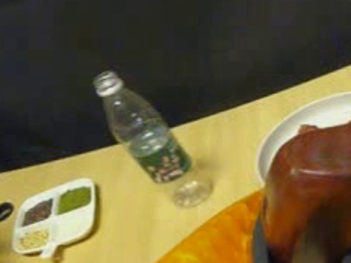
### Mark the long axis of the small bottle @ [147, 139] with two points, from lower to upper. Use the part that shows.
[198, 203] and [100, 73]

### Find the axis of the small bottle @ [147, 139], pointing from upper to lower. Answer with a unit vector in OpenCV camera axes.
[0.49, 0.79, 0.38]

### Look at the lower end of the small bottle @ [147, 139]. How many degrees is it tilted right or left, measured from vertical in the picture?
37 degrees right

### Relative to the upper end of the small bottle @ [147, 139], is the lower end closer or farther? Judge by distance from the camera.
farther

